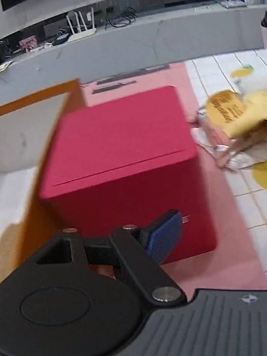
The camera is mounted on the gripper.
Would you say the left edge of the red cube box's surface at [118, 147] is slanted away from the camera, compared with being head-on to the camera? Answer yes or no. yes
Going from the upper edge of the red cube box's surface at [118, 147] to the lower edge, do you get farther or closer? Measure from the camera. closer
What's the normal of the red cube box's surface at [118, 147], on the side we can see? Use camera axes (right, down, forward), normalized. (-0.30, -0.69, -0.66)
